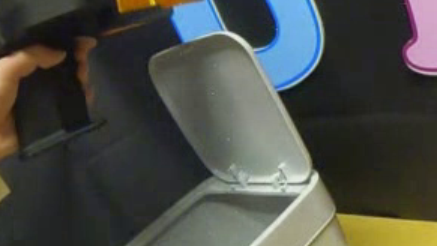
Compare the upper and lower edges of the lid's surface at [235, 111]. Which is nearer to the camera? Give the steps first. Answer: Normal (right, down, forward): [-0.68, 0.53, -0.50]
Result: Upper
